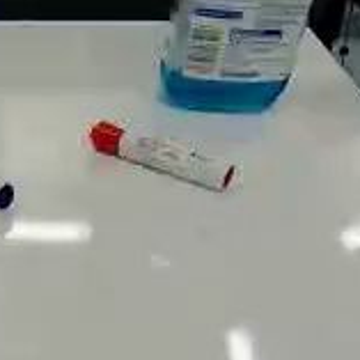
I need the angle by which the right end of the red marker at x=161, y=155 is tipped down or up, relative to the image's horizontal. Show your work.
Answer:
Ends: right x=233, y=180; left x=89, y=132
Result: Down by 18°
